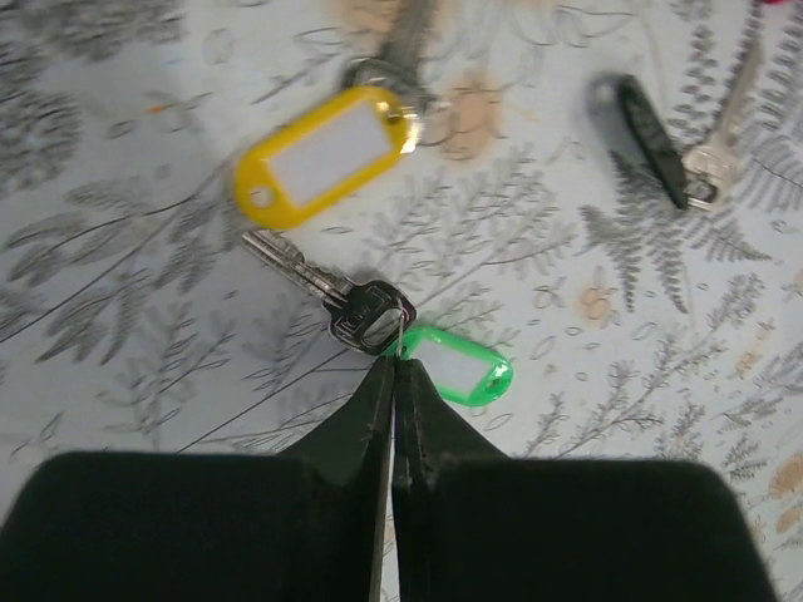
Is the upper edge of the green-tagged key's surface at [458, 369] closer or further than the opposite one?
closer
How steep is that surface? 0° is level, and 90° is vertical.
5 degrees
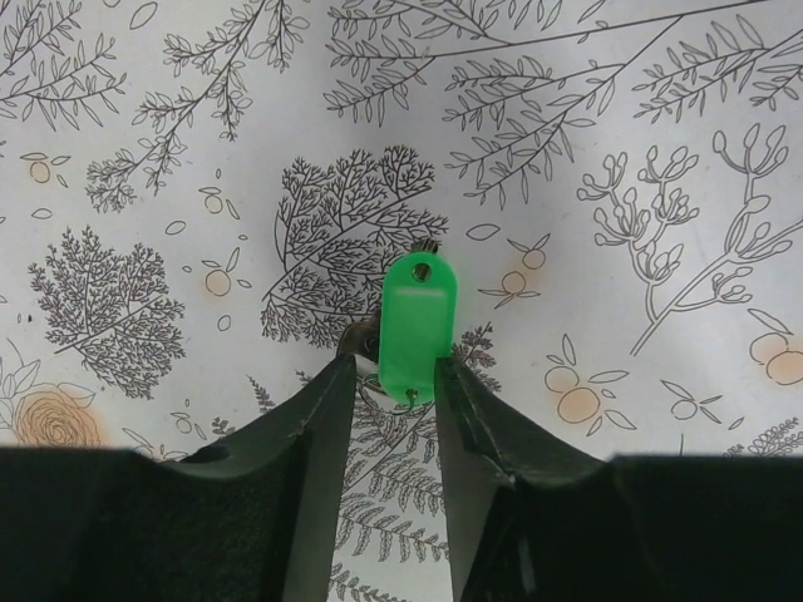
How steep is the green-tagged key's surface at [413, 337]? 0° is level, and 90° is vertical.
7 degrees
